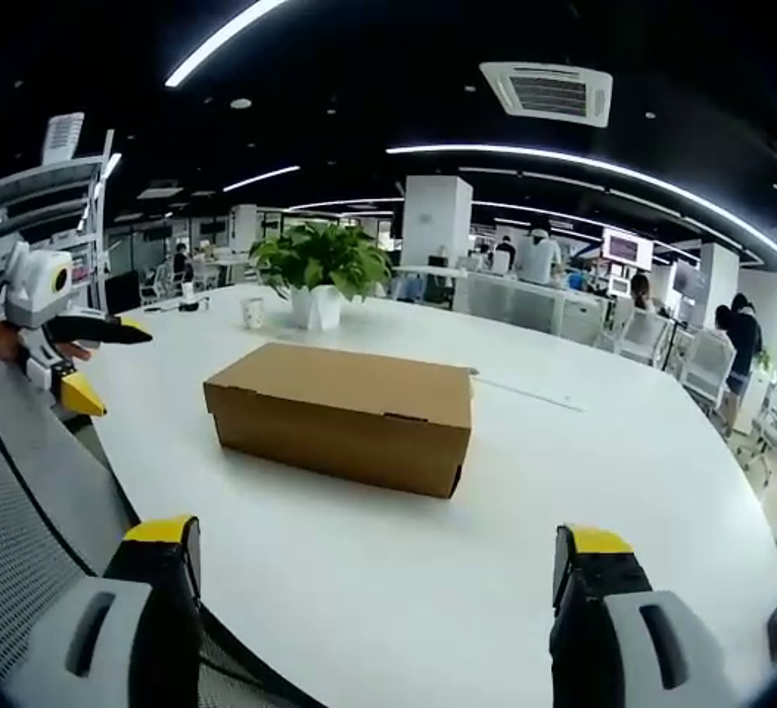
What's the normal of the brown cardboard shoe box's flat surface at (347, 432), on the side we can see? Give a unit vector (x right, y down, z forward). [-0.21, 0.34, -0.92]
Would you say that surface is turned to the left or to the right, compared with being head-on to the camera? To the left
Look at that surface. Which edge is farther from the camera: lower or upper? The lower edge
